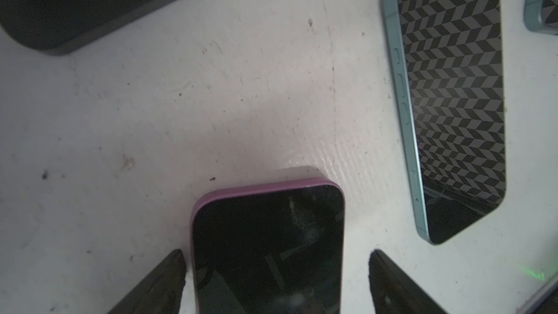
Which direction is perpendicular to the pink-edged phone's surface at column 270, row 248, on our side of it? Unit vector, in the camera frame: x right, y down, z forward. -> (0.31, 0.22, -0.92)
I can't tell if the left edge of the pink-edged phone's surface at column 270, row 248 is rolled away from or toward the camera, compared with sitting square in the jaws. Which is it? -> Toward the camera
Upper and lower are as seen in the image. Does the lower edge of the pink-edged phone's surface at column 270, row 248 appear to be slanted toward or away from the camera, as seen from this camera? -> Away from the camera
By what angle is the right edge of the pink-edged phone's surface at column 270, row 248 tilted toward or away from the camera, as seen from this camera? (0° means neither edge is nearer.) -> Away from the camera by 19°
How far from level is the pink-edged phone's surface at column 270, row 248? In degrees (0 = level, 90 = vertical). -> 1°
